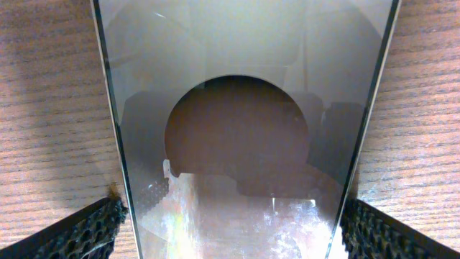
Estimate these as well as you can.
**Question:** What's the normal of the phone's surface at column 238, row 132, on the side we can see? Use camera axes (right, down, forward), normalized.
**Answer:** x=-0.01, y=0.38, z=-0.93

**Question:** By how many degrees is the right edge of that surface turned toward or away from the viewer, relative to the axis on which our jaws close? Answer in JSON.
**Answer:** {"direction": "none", "degrees": 0}

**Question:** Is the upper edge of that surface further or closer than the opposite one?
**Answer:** Closer.

